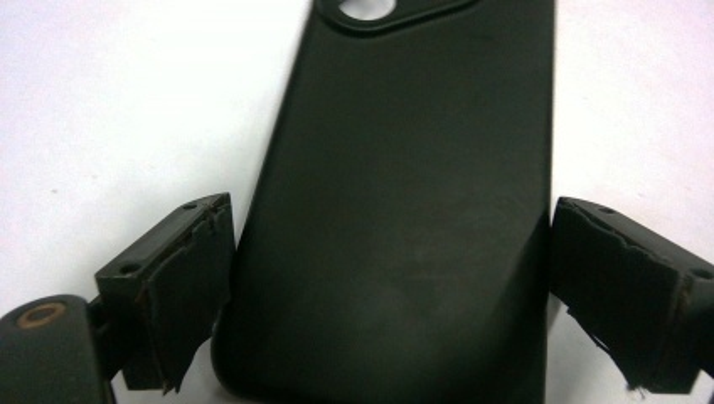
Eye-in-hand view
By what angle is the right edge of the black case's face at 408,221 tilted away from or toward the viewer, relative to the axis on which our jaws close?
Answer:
0 deg
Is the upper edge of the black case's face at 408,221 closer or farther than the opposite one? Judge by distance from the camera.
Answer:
farther
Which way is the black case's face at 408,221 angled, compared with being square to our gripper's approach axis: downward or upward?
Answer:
upward
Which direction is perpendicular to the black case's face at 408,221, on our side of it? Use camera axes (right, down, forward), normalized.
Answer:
x=0.00, y=-0.28, z=-0.96
